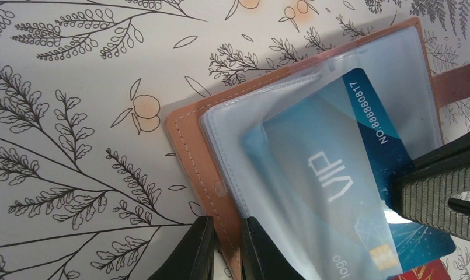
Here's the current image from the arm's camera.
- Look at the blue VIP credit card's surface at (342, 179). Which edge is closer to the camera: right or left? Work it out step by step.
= Normal (right, down, forward): (0.07, 0.10, -0.99)
Result: the left edge
